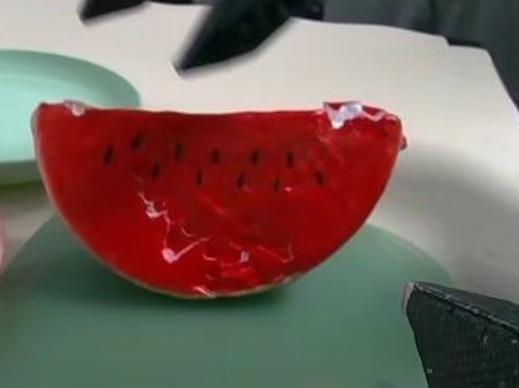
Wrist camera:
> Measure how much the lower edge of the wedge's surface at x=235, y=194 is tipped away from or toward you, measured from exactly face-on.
4 deg away
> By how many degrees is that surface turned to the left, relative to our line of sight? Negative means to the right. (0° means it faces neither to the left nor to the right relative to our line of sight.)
-9
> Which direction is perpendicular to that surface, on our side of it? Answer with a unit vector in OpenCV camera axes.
(0.18, 0.07, -0.98)
